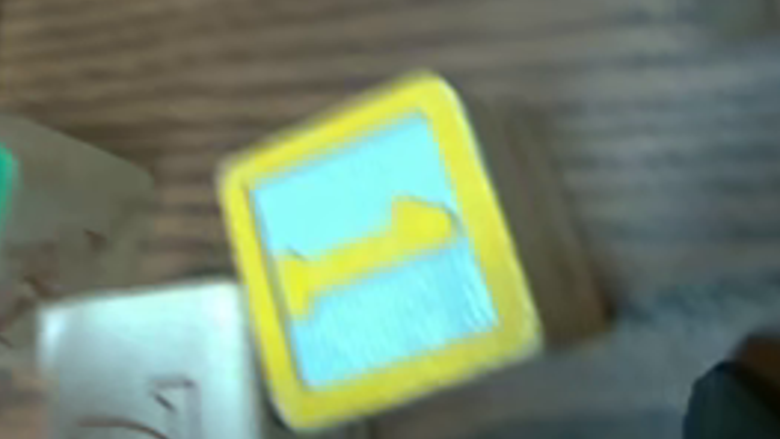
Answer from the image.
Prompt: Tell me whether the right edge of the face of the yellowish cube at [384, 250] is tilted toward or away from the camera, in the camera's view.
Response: toward the camera

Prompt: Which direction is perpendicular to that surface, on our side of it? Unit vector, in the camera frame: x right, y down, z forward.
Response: (-0.40, -0.06, -0.91)

